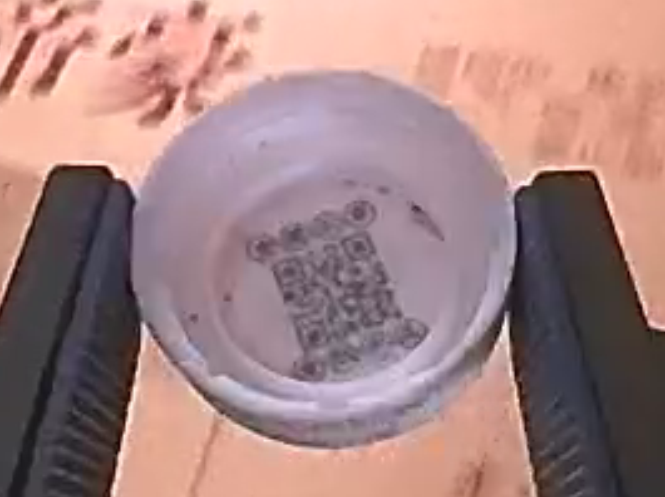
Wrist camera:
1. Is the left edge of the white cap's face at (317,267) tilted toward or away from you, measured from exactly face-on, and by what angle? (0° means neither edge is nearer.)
away from me by 7°
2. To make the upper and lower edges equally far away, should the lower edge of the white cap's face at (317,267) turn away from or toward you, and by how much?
turn it away from me by 9°
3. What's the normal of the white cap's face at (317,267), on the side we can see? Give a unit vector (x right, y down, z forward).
(-0.11, -0.16, -0.98)
